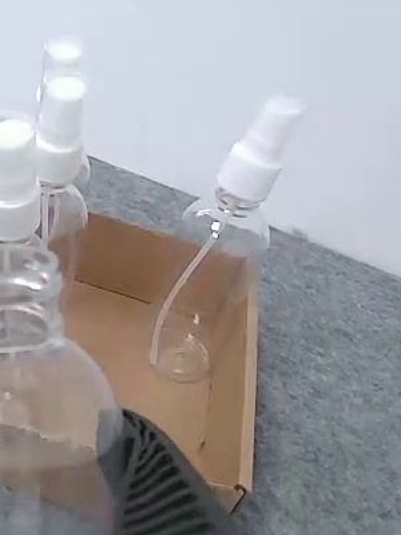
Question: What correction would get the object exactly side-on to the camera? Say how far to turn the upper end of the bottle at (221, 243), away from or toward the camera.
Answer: turn it 47 degrees away from the camera

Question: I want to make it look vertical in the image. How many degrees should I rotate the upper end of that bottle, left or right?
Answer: turn it 22 degrees left

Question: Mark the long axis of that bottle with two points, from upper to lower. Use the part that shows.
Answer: (280, 96) and (168, 377)

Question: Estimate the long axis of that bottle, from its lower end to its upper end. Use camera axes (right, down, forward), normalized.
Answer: x=0.23, y=-0.65, z=-0.72

